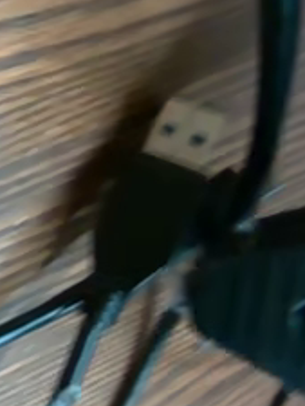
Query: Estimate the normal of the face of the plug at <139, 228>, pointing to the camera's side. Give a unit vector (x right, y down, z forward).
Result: [-0.15, 0.12, -0.98]
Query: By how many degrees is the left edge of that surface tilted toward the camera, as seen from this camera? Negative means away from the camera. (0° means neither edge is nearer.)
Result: -10
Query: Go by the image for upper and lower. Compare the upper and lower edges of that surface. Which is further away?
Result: Lower
